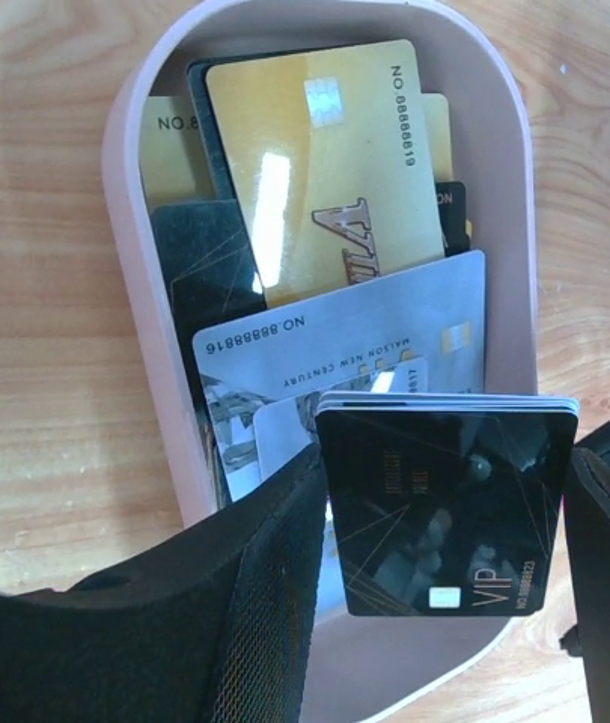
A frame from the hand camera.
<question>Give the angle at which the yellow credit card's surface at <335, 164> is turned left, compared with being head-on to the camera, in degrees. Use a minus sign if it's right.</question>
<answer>-25</answer>
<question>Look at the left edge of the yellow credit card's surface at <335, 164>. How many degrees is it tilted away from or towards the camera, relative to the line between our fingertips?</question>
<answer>towards the camera by 36 deg</answer>
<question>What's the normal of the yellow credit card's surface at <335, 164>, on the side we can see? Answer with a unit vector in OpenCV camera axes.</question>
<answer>[0.39, 0.28, -0.88]</answer>
